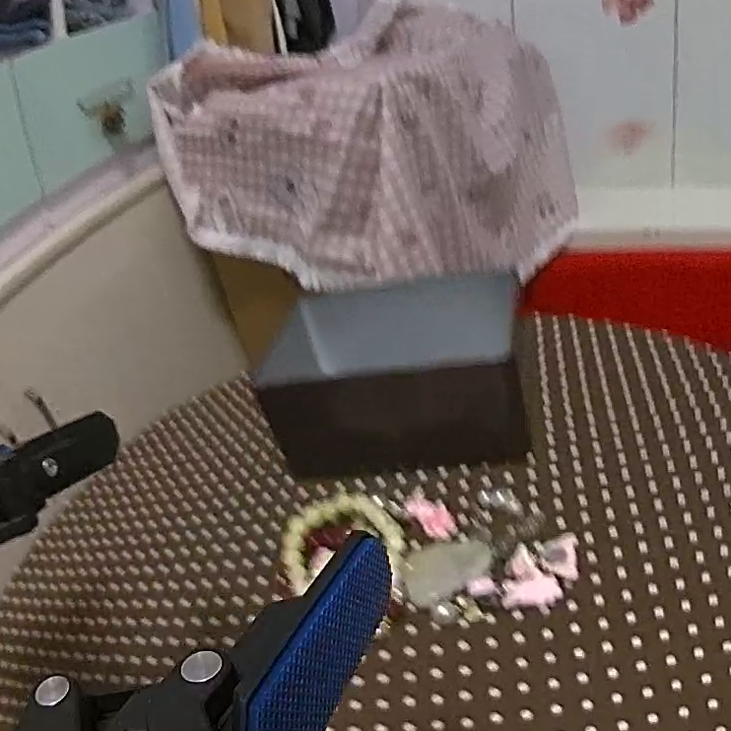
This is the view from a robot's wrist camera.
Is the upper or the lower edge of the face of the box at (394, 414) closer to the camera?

Upper

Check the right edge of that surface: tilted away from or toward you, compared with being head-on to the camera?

Toward

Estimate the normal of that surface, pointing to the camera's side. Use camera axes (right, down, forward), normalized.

x=-0.22, y=0.58, z=-0.78

